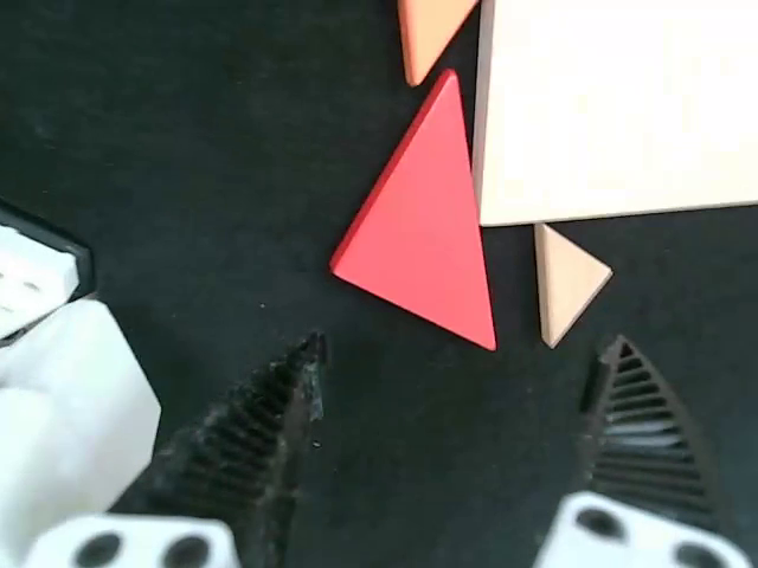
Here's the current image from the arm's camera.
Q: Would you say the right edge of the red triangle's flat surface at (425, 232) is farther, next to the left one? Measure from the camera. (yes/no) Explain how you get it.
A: Normal (right, down, forward): [0.28, 0.41, -0.87]
Result: Yes.
